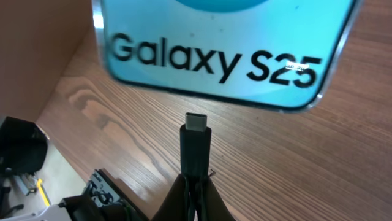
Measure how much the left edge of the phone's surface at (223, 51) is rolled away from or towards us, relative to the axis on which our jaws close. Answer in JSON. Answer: {"direction": "away", "degrees": 12}
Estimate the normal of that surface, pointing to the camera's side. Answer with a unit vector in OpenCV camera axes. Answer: [-0.20, 0.36, -0.91]
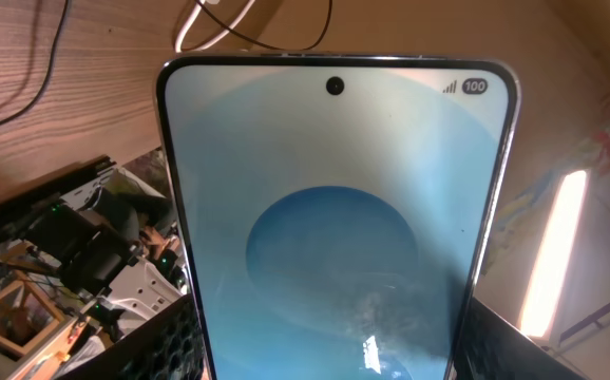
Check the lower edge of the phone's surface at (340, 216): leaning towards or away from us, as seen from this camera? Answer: Away.
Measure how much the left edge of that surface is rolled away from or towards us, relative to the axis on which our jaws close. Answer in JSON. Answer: {"direction": "away", "degrees": 2}
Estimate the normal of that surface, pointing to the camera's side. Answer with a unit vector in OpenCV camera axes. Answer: [-0.11, 0.36, -0.93]
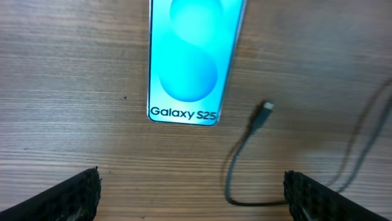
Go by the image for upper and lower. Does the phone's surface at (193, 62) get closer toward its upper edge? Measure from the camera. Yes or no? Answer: Yes.
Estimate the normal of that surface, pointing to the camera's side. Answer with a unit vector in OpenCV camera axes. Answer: [0.04, 0.49, -0.87]
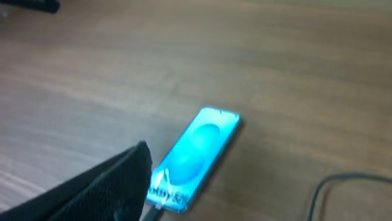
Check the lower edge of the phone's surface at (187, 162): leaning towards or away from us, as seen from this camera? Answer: Towards.
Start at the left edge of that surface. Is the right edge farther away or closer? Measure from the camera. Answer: Closer.
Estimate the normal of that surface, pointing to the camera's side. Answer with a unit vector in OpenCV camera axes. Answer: [-0.31, -0.69, -0.65]
